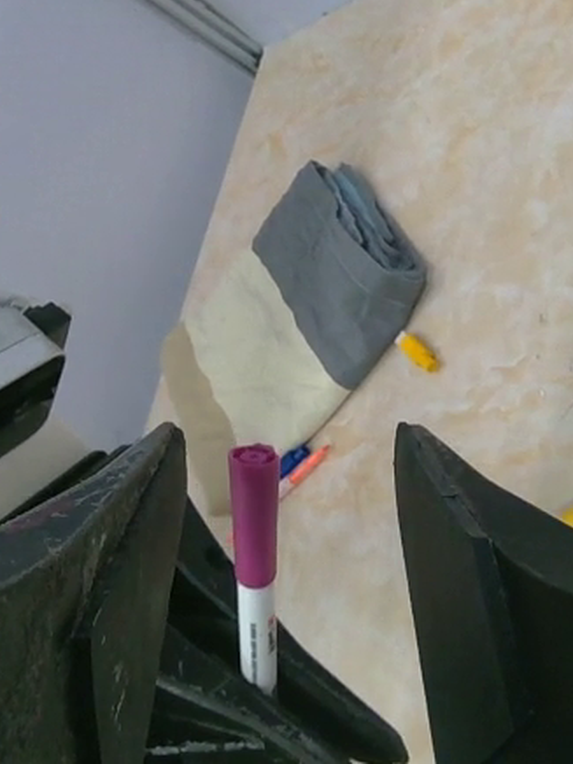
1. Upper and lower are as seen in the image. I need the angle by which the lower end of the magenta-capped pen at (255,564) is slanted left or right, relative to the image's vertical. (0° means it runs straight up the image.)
right by 2°
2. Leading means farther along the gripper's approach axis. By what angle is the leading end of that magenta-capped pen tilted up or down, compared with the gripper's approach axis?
up by 70°
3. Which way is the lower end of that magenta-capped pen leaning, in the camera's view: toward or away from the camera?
away from the camera
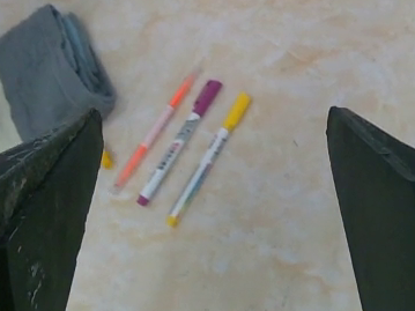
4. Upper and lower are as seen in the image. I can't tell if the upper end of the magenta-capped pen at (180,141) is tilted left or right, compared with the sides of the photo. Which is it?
right
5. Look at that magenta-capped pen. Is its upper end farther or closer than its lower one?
farther
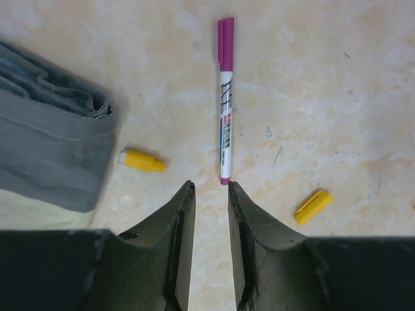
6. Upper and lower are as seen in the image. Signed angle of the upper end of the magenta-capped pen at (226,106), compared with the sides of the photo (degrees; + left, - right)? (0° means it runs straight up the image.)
0
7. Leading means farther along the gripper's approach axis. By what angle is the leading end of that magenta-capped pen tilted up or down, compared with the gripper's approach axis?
up by 56°
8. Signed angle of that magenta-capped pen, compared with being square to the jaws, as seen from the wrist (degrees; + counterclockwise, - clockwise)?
0
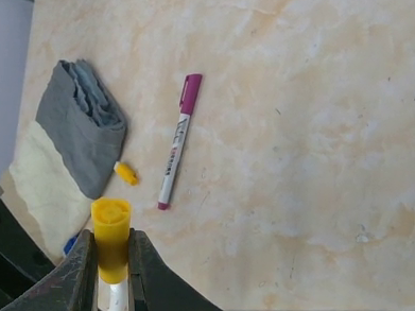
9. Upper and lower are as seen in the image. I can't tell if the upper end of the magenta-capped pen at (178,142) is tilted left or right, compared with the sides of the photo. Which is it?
right
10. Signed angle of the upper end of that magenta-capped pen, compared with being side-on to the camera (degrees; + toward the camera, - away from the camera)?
-2
